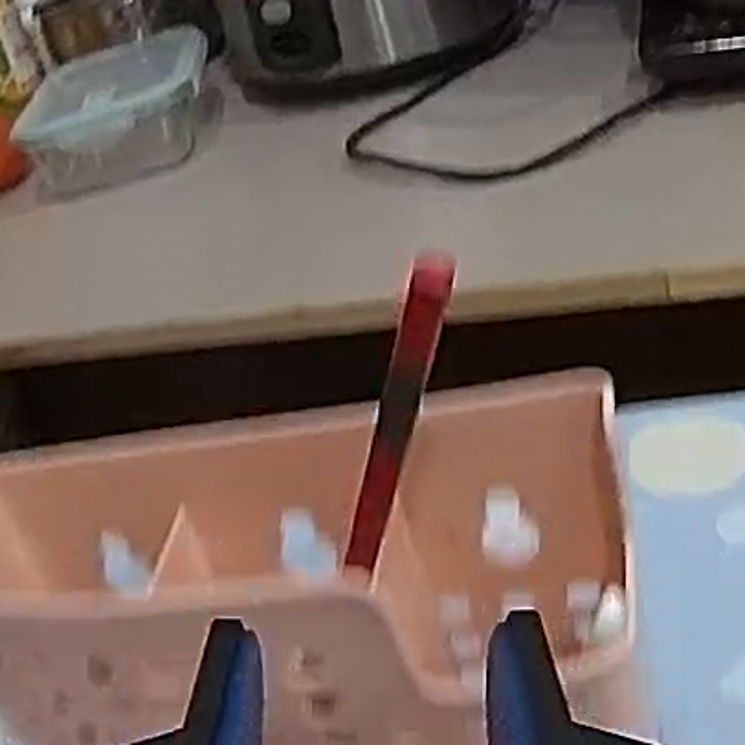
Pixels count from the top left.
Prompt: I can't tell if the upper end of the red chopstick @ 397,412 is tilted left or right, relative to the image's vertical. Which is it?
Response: Right.

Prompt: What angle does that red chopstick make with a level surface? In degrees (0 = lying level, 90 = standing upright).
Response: 63°.

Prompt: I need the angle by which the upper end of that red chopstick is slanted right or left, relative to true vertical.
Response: 25° right.

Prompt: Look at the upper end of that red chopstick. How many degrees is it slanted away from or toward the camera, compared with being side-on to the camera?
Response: 40° toward.

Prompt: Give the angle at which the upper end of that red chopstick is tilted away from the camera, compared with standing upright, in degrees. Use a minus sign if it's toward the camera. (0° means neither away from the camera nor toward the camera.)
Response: -12

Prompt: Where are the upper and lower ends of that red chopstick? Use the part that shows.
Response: 438,253 and 356,571

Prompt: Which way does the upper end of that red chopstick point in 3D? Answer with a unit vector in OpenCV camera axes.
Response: x=0.18, y=-0.77, z=-0.61

